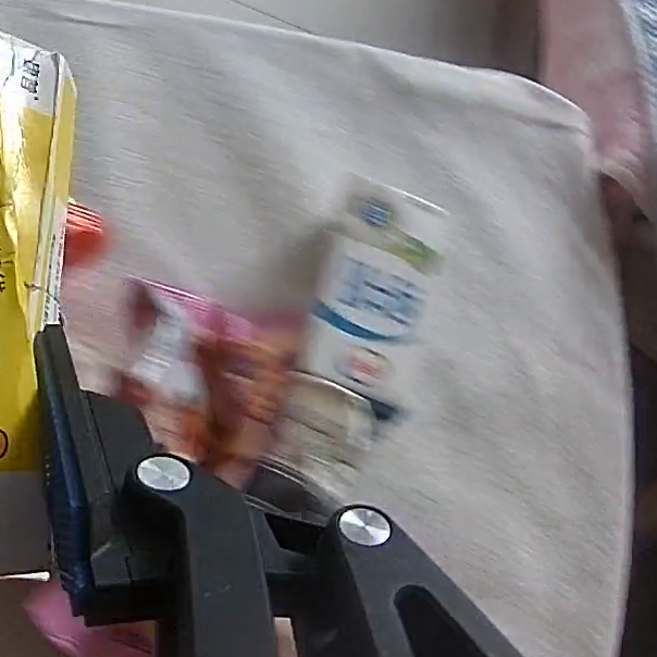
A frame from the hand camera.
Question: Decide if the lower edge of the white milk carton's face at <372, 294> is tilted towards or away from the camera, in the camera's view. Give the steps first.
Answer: Normal (right, down, forward): [0.35, -0.43, -0.83]
Result: Towards

